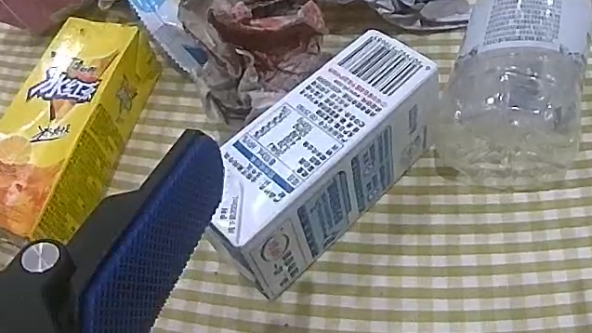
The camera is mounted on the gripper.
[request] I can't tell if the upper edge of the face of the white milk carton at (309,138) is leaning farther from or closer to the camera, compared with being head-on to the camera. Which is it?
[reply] farther
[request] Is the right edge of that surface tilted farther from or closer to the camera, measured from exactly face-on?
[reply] closer
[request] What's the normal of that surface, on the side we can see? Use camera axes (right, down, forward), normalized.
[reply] (-0.16, -0.55, -0.82)
